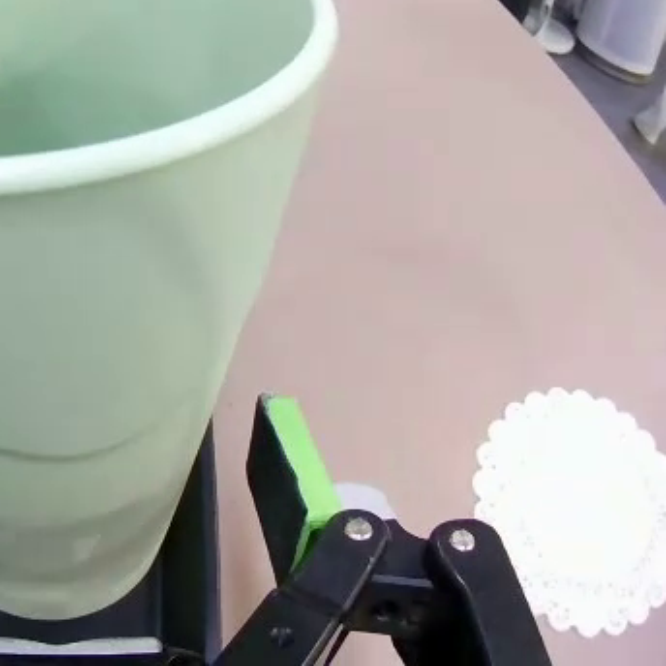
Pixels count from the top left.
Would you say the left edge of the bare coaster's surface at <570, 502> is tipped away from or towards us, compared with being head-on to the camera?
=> Towards.
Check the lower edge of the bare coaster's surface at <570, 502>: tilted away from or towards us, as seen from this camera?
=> Towards.
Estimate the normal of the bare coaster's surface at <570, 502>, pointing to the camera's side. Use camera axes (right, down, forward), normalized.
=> [0.25, -0.63, -0.74]
